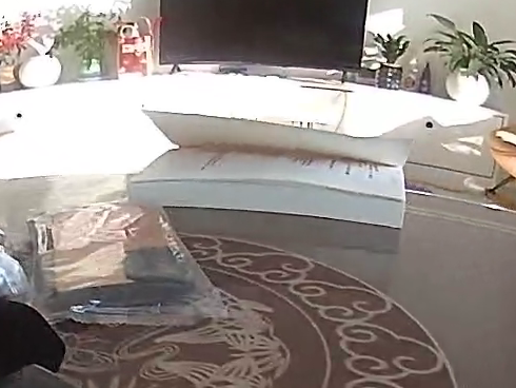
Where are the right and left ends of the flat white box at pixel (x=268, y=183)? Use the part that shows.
(x=406, y=202) and (x=128, y=177)
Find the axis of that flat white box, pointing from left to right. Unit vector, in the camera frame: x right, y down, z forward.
x=0.99, y=0.09, z=-0.14
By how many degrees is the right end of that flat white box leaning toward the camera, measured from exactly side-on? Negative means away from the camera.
7
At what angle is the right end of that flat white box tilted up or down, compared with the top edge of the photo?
down by 5°
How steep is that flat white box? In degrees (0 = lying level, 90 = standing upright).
1°
